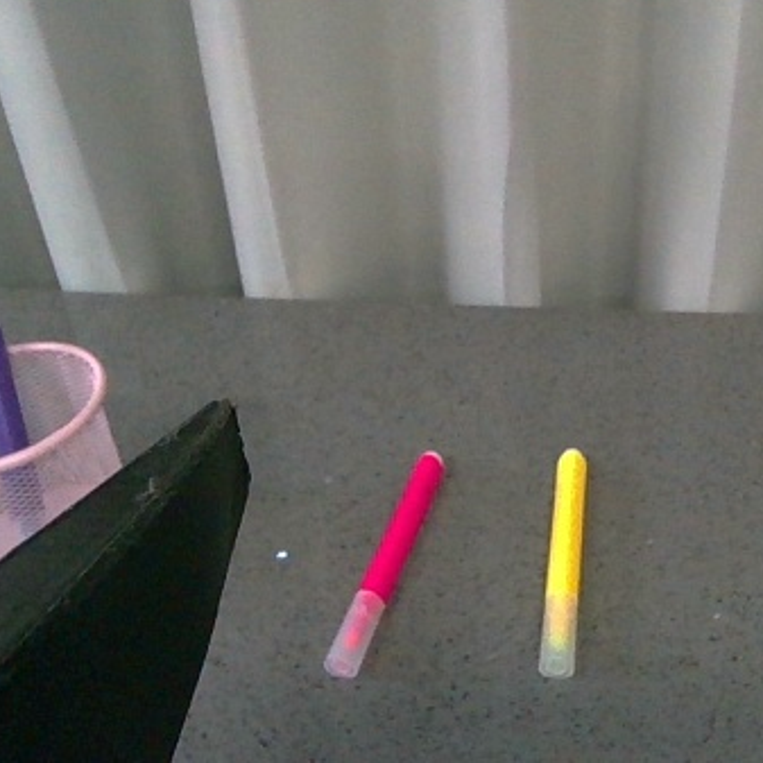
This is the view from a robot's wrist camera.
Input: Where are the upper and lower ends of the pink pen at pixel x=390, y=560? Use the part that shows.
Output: x=438, y=453 and x=337, y=677
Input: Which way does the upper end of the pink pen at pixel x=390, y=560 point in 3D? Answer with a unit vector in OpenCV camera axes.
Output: (0.35, -0.60, 0.72)
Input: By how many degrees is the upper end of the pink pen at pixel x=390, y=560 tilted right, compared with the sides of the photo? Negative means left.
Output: 24
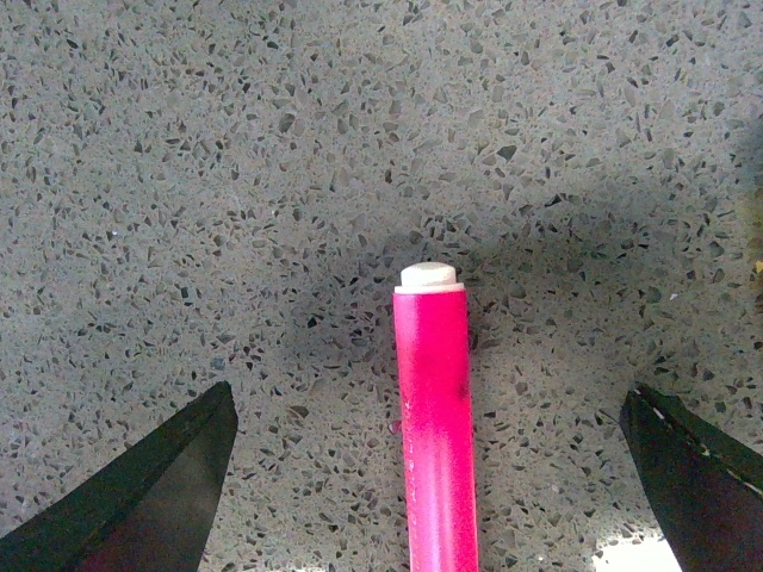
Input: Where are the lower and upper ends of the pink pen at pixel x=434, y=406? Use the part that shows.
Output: x=442, y=571 and x=428, y=262
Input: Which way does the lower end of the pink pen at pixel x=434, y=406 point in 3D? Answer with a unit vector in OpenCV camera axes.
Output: (0.05, 1.00, 0.05)
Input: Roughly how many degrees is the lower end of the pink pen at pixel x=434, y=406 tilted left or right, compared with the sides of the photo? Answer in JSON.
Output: {"direction": "right", "degrees": 3}
